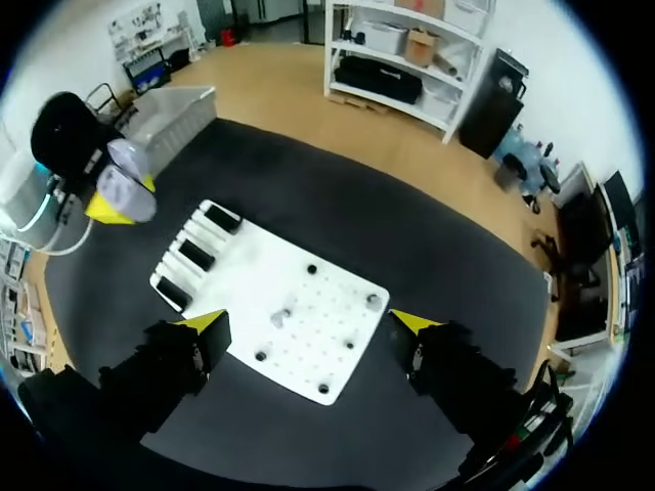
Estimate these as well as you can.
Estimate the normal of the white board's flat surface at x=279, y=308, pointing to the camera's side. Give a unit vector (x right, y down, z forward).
(0.06, -0.38, -0.92)
